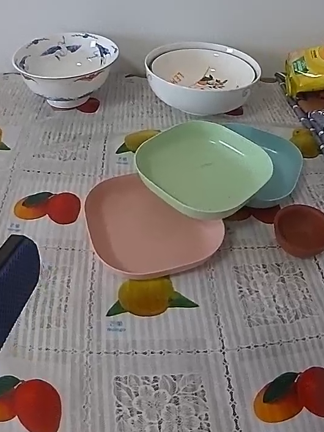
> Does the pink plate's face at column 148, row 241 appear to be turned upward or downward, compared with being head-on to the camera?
upward
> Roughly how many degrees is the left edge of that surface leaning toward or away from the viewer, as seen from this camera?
4 deg away from the viewer
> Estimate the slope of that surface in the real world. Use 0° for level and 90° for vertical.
5 deg
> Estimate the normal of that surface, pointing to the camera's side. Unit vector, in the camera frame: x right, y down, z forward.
(-0.03, -0.62, -0.79)
